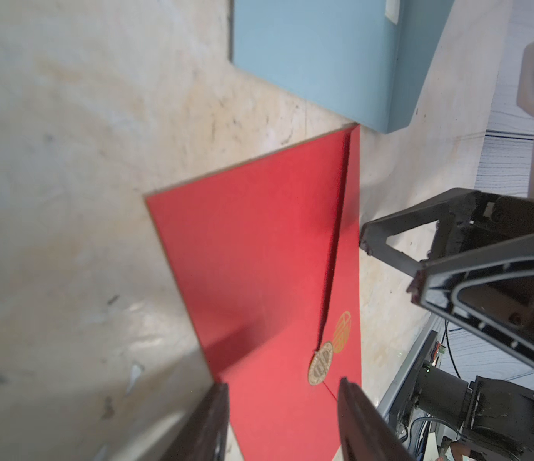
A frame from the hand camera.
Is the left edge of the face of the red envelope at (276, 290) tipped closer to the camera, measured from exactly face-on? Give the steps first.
Normal (right, down, forward): x=0.70, y=0.19, z=-0.69
Result: yep
